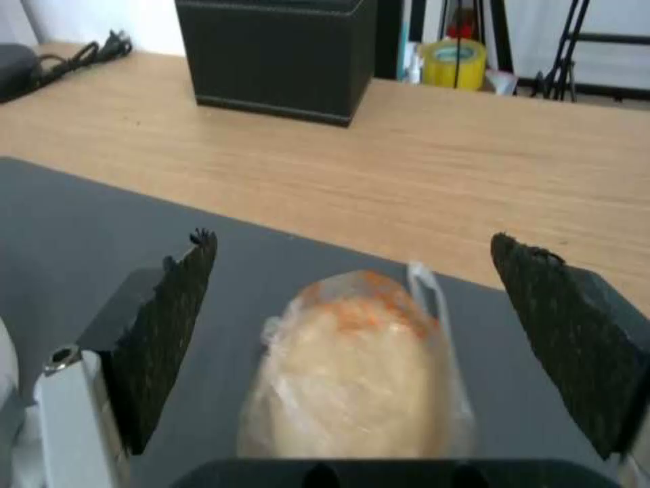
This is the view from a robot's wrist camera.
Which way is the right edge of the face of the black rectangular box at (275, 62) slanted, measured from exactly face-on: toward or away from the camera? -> toward the camera
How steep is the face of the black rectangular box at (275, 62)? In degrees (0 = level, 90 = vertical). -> 89°
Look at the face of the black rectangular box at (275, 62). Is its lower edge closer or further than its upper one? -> further
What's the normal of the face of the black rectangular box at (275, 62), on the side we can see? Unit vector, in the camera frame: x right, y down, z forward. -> [-0.30, 0.63, -0.72]
